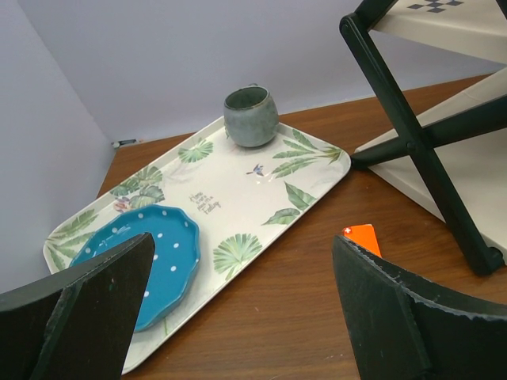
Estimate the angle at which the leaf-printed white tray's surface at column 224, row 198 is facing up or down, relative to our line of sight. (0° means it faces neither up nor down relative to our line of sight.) up by 44 deg
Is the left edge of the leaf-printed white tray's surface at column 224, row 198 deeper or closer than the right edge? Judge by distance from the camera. deeper
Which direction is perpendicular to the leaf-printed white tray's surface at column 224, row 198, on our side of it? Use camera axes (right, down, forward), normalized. [-0.21, -0.69, -0.70]
